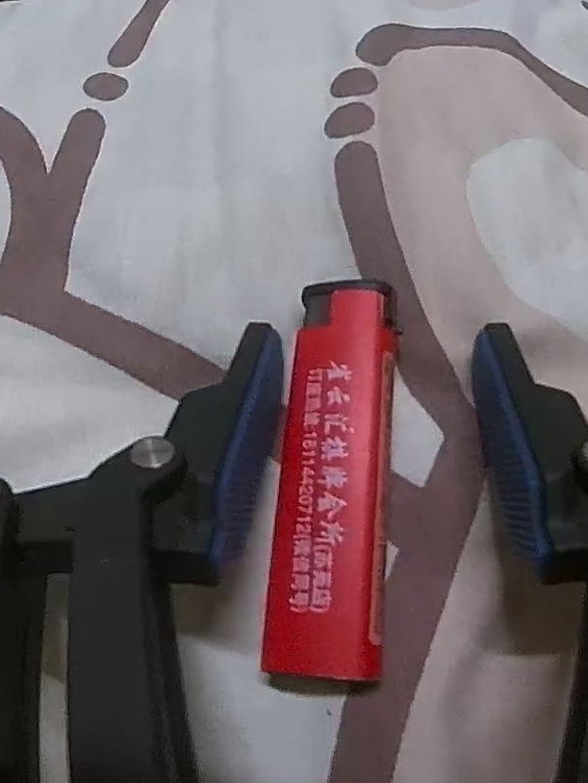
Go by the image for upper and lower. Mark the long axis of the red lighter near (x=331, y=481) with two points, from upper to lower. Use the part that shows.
(x=352, y=279) and (x=312, y=678)
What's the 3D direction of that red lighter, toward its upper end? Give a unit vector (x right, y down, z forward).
[0.14, -0.93, 0.35]
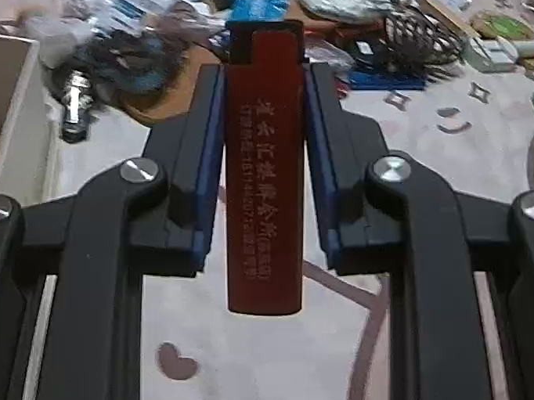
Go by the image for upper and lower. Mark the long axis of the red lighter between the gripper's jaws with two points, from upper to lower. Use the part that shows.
(x=262, y=21) and (x=267, y=316)
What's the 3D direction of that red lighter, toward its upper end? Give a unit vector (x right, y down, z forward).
[-0.02, -0.96, -0.29]
